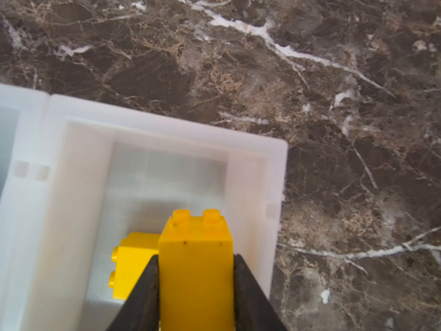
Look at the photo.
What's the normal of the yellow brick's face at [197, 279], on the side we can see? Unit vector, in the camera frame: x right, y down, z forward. [0.09, 0.02, -1.00]
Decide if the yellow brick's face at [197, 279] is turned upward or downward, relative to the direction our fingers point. up
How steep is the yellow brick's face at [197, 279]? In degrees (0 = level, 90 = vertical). 8 deg
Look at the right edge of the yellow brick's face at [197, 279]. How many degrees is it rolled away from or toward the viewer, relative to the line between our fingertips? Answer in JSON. {"direction": "toward", "degrees": 2}
